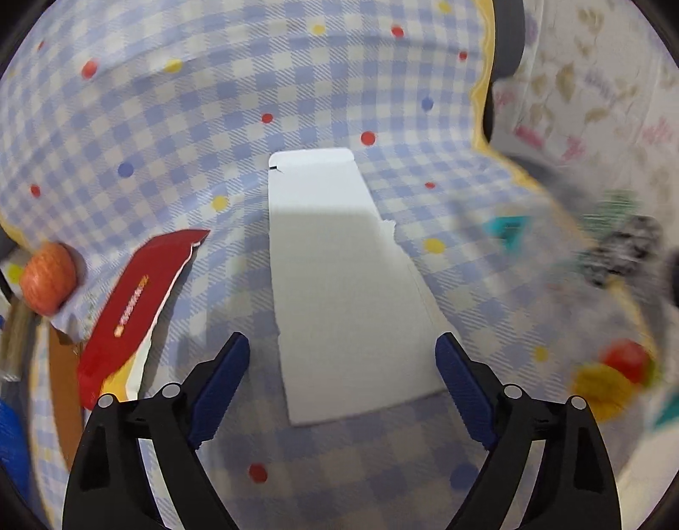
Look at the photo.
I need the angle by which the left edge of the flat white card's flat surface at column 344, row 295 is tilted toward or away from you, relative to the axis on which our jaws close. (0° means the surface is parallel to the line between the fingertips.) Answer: 2 degrees toward.
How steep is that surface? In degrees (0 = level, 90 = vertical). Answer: 2 degrees.
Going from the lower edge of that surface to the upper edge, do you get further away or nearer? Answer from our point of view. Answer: Further away.
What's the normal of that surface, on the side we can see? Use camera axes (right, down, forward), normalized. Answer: x=0.04, y=-0.61, z=-0.79
